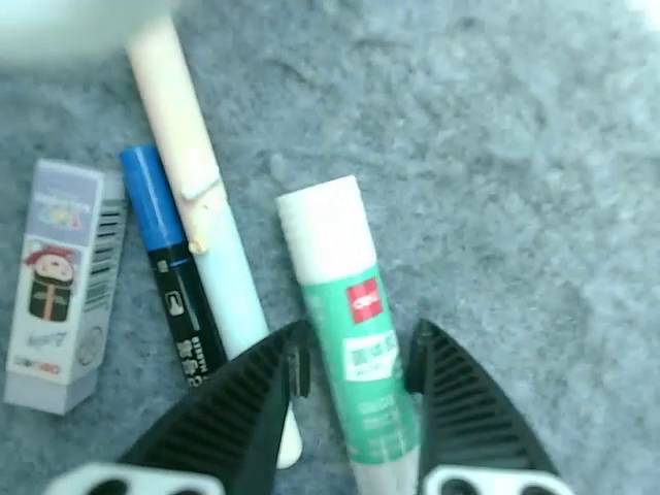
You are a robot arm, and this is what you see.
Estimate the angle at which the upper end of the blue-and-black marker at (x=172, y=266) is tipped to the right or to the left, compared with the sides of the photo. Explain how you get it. Ends: upper (x=135, y=146); lower (x=207, y=382)
Result: 17 degrees to the left.
